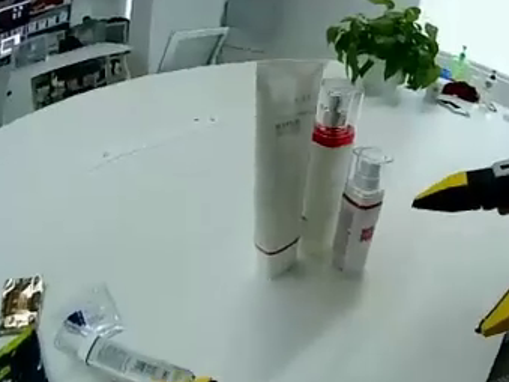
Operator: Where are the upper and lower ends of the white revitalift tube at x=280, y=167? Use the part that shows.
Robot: x=290, y=59 and x=279, y=276
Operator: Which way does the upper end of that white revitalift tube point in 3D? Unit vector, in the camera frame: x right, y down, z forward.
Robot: x=-0.02, y=-0.86, z=-0.51
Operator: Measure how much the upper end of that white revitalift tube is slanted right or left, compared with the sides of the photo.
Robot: 3 degrees right.
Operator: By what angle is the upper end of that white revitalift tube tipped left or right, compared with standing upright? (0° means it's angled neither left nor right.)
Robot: 3 degrees left.
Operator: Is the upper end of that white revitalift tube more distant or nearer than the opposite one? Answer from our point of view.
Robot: Nearer.
